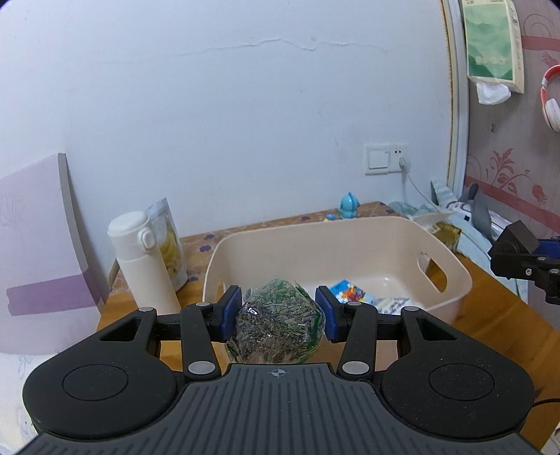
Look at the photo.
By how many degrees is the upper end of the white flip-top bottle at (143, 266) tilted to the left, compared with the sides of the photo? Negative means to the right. 20
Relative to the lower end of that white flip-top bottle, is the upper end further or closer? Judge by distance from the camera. Closer.
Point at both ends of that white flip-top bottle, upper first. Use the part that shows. (126, 213) and (165, 318)
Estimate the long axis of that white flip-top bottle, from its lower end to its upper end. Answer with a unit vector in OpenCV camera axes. [-0.04, -0.89, -0.46]
